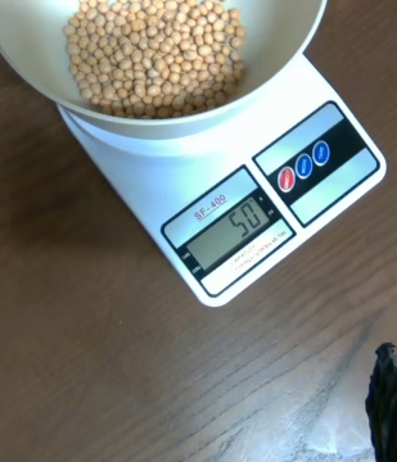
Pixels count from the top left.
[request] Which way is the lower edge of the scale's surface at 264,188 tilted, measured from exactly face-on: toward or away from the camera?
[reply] toward
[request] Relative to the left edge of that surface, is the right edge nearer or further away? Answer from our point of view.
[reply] further away
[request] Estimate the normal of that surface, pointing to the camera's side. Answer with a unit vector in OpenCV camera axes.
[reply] [0.13, -0.08, -0.99]
